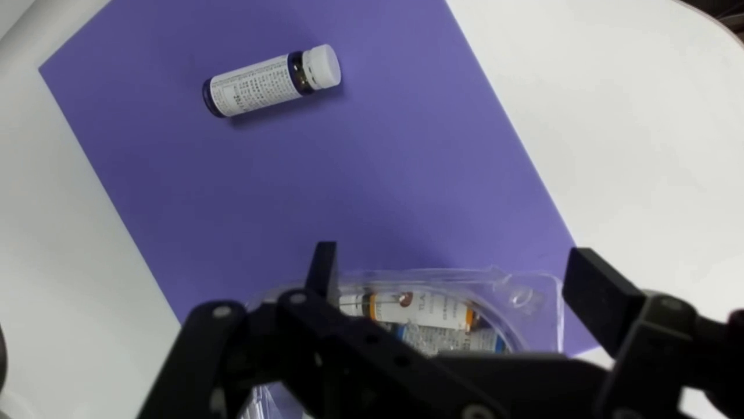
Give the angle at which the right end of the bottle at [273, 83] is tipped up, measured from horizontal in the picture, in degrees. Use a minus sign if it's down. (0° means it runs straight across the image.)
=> 18
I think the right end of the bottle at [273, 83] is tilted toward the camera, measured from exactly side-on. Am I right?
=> Yep.
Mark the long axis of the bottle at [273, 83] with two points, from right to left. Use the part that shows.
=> [338, 62] and [205, 105]
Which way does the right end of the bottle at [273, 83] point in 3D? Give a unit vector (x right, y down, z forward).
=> x=0.94, y=-0.21, z=-0.26
